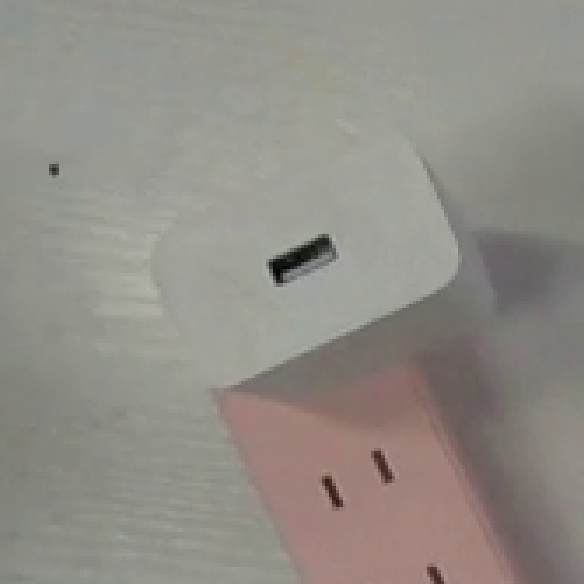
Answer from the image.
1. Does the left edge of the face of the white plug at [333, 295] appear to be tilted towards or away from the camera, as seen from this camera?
away from the camera
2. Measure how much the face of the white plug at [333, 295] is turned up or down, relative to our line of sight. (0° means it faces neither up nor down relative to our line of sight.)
up by 9 deg
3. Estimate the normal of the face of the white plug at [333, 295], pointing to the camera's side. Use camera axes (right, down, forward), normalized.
(-0.26, -0.15, -0.95)
